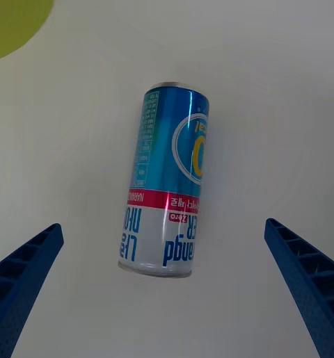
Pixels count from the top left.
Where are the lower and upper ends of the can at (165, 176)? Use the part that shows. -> (157, 276) and (173, 82)
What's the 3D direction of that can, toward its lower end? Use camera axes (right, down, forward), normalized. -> (-0.08, 0.99, -0.12)
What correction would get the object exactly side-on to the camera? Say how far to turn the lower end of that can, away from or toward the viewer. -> Turn it 9 deg away from the viewer.
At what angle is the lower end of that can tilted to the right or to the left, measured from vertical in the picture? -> 5 deg left.
